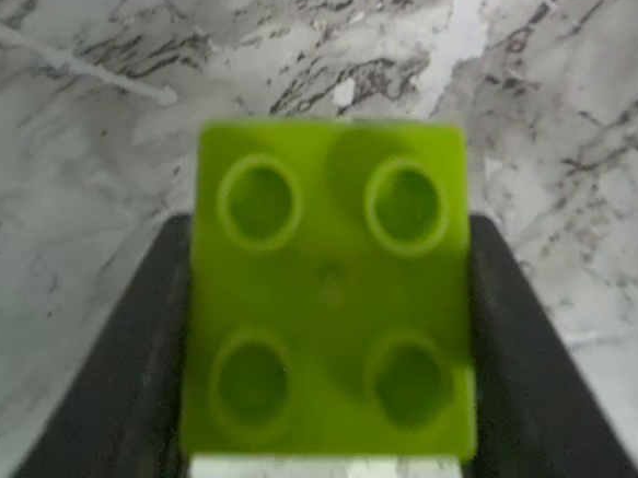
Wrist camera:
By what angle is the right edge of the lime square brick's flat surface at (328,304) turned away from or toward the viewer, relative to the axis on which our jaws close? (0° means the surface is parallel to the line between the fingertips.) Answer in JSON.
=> {"direction": "away", "degrees": 2}
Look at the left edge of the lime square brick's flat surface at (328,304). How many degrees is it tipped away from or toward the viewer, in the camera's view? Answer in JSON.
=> {"direction": "toward", "degrees": 3}
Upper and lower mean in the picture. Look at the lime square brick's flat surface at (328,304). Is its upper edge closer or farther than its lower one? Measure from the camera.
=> closer
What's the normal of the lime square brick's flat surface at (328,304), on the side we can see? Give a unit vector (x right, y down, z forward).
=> (0.03, 0.19, -0.98)
